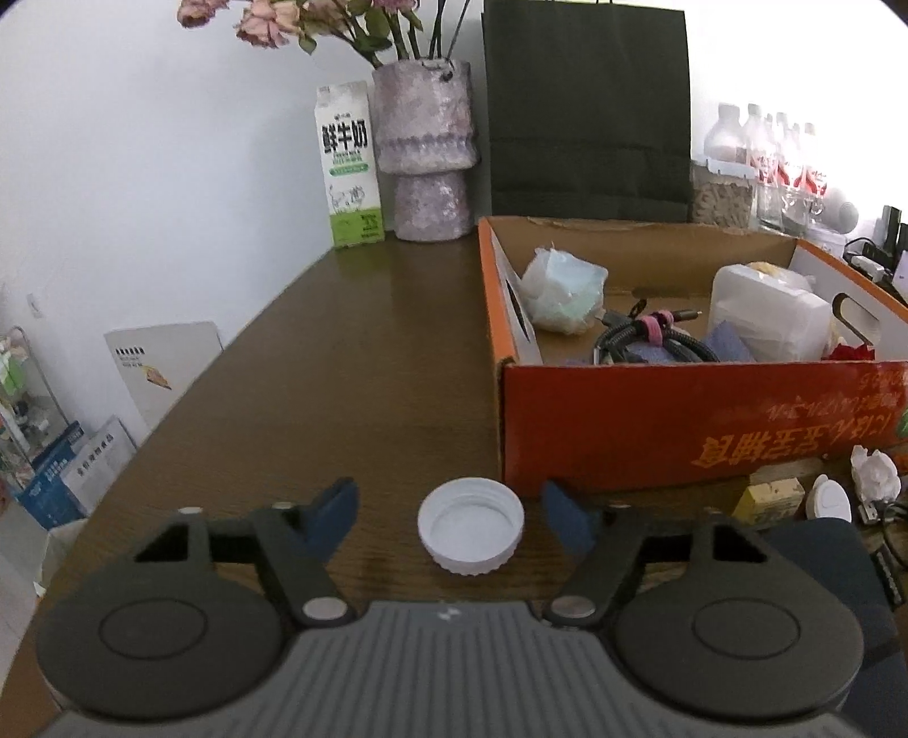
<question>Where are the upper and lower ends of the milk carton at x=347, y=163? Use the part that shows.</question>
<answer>x=337, y=84 and x=360, y=244</answer>
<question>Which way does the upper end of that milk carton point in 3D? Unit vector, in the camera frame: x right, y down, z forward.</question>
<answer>[-0.08, -0.85, -0.51]</answer>
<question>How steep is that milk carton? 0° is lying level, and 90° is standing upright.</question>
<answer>88°</answer>
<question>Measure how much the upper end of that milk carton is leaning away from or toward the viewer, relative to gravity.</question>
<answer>2° away</answer>
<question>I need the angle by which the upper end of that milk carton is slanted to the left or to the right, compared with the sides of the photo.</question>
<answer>8° left</answer>
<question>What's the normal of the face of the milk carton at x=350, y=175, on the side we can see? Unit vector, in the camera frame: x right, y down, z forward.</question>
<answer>[0.13, 0.50, -0.85]</answer>
